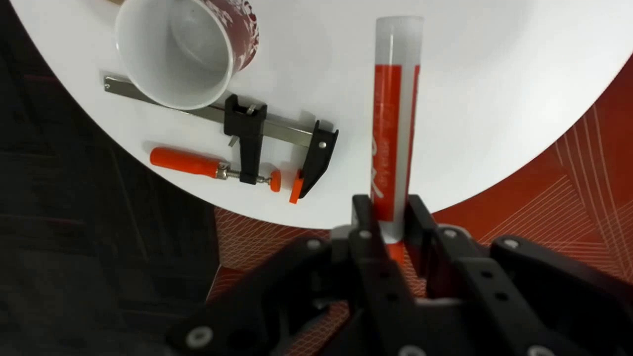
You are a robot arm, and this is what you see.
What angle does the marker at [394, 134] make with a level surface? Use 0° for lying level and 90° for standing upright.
12°

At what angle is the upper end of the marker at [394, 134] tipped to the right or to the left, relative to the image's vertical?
4° to the right

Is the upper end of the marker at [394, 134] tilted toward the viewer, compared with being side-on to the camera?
yes

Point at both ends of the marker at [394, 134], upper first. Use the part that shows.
[402, 16] and [386, 242]

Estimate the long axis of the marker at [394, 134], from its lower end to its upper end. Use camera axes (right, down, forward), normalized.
(-0.01, -0.93, -0.37)

